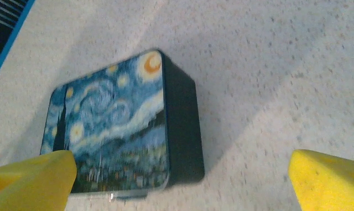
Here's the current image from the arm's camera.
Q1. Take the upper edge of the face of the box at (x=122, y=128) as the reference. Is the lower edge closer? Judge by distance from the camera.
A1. Yes

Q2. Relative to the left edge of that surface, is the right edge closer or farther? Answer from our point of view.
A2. Closer

